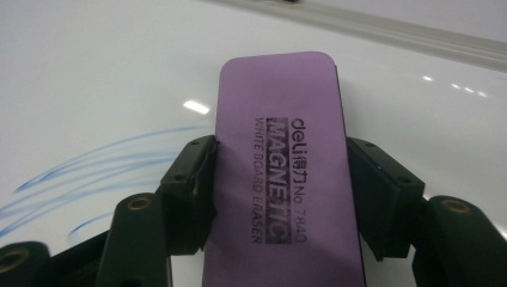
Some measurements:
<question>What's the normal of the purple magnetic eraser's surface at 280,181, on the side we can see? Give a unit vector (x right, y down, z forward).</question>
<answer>(-0.13, -0.33, -0.93)</answer>
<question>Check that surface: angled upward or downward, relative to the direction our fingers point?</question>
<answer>upward</answer>
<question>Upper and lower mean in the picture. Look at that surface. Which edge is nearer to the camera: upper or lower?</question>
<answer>the lower edge</answer>
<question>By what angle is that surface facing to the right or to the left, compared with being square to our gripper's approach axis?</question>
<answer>10° to the left</answer>
